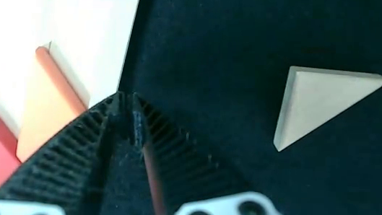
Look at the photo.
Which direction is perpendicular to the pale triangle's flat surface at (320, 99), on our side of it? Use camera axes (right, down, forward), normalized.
x=0.02, y=0.42, z=-0.91
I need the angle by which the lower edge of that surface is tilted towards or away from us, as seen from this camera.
Away by 24 deg.
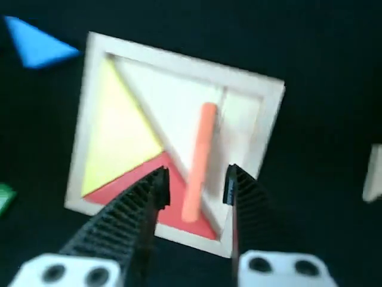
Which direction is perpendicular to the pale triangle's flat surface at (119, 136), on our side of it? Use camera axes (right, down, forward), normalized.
x=-0.07, y=0.16, z=-0.98
